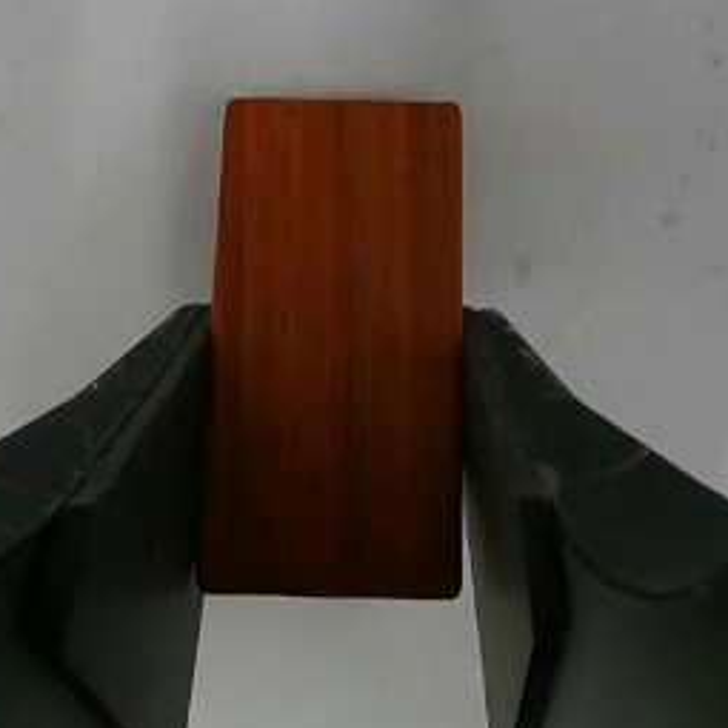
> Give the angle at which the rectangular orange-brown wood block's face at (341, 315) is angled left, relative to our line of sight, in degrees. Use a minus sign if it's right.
4
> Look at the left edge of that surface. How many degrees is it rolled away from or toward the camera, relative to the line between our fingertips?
Away by 2°
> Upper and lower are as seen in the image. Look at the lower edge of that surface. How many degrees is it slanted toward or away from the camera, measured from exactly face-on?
Toward by 12°
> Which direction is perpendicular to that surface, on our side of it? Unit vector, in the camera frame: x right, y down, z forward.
(-0.05, -0.16, -0.99)
